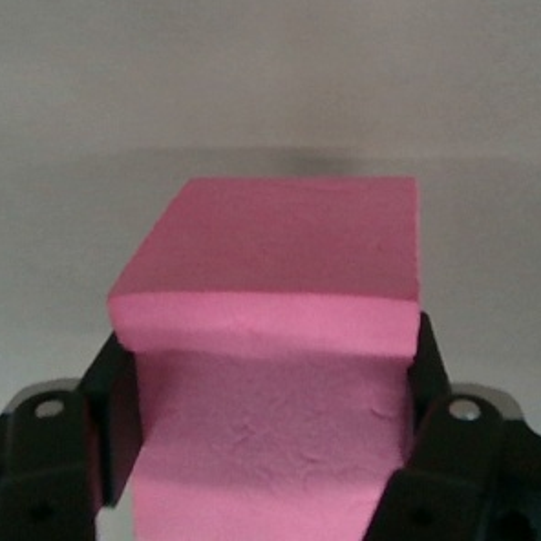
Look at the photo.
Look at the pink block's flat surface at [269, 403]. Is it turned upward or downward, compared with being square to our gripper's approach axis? Downward
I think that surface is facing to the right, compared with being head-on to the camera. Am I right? No
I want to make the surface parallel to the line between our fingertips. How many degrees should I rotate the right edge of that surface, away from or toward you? Turn it 6 degrees away from me
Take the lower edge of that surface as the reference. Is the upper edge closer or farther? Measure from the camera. Closer
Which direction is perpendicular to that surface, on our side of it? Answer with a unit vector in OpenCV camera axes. x=-0.17, y=0.46, z=-0.87
